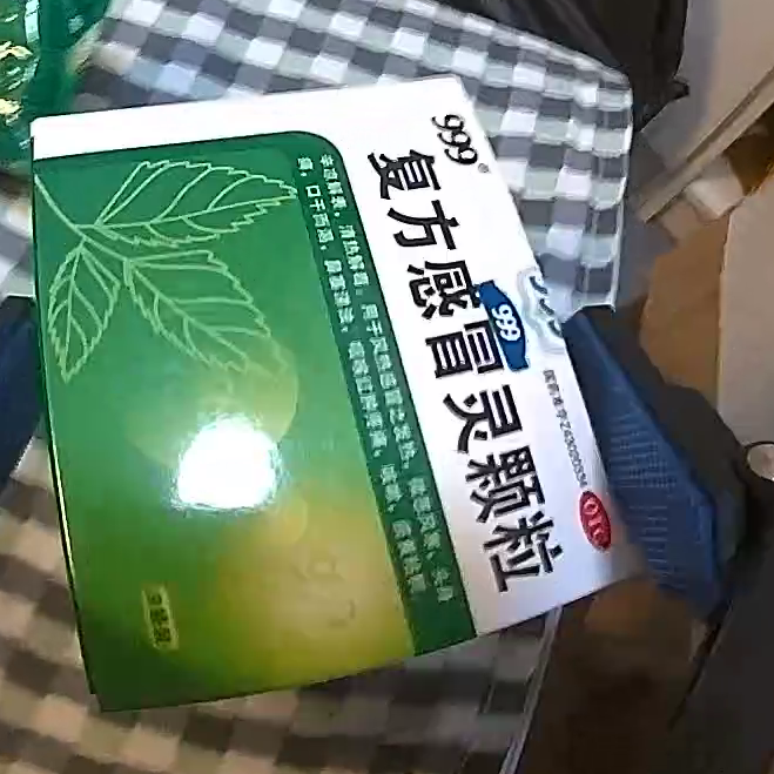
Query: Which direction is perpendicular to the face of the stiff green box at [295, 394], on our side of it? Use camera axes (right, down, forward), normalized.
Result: x=0.21, y=-0.17, z=-0.96
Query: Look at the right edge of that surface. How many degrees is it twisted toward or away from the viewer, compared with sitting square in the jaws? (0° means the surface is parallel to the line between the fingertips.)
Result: away from the viewer by 6°
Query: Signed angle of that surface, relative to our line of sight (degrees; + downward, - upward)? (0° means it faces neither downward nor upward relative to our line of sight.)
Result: -9
